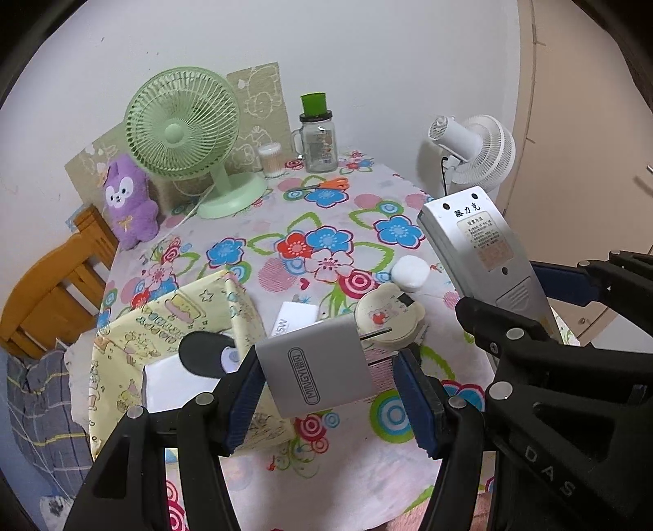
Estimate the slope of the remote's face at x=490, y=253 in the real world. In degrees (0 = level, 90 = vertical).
23°

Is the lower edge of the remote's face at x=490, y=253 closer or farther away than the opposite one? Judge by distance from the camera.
closer

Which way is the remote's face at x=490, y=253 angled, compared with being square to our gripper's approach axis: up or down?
up

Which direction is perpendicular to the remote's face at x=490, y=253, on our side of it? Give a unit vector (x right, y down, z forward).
x=-0.09, y=-0.34, z=-0.94

